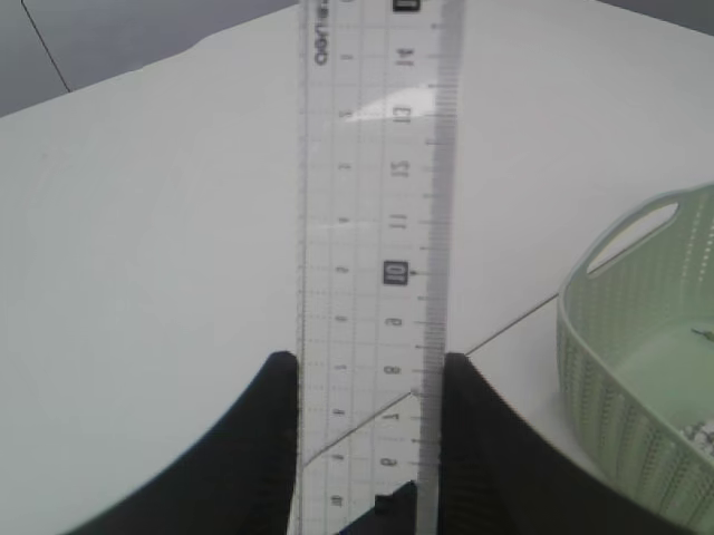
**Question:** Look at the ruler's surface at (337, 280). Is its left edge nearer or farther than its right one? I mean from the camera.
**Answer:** Farther

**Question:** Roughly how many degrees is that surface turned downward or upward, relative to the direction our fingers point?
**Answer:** 11 deg upward

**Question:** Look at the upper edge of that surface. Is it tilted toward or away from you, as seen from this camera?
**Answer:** Toward me

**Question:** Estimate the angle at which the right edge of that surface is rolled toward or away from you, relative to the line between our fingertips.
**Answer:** 6 deg toward me

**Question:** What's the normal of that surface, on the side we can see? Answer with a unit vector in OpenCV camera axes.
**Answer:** x=-0.11, y=0.20, z=-0.97

